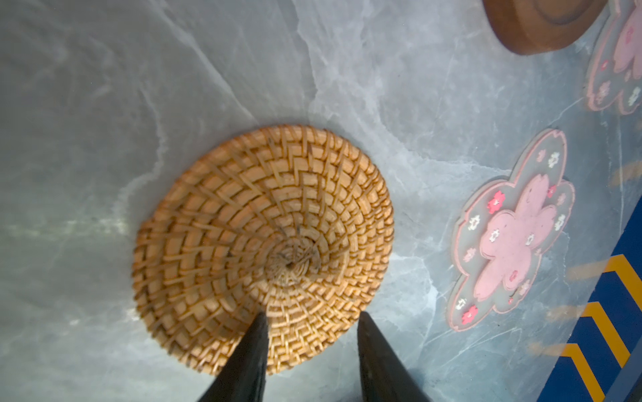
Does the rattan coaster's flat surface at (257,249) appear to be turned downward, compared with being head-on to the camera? yes
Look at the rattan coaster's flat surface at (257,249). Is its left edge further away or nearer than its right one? nearer
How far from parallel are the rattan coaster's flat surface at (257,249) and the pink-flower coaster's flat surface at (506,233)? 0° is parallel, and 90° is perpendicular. 2°
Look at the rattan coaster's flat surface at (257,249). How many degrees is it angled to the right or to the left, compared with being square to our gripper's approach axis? 23° to the right
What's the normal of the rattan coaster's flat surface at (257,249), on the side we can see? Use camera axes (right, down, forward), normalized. [0.41, 0.29, -0.86]
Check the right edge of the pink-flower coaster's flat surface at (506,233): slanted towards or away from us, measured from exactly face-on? away from us
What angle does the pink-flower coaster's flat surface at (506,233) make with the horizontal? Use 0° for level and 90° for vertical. 0°
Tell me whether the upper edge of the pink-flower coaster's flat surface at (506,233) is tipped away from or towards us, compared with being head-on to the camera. towards us
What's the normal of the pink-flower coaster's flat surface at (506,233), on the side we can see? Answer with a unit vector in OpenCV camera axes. [0.42, 0.32, -0.85]
